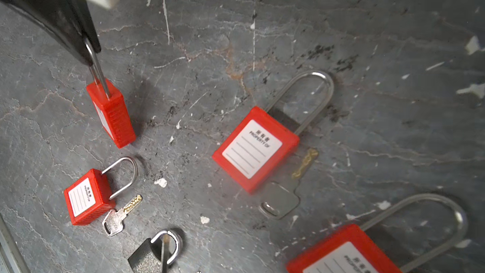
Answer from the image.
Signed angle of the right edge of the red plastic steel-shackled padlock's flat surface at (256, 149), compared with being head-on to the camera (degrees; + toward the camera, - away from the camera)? 4
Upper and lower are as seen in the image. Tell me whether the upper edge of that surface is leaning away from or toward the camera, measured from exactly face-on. Away
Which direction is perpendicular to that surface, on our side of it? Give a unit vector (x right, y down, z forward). (-0.13, -0.33, -0.93)
